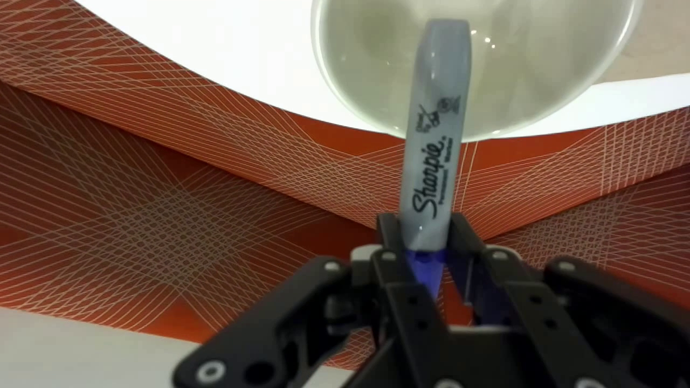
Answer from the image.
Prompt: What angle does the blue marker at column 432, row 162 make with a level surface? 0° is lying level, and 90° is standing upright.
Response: 38 degrees

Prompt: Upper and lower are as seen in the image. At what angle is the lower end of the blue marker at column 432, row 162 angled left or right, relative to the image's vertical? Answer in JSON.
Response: {"direction": "left", "degrees": 7}

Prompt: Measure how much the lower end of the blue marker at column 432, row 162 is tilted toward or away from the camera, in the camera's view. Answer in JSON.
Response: {"direction": "away", "degrees": 15}

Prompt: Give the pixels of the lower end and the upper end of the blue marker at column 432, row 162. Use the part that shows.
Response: column 416, row 294 and column 449, row 19

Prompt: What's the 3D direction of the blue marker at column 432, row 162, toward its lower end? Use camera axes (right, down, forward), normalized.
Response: [-0.04, 0.94, 0.32]

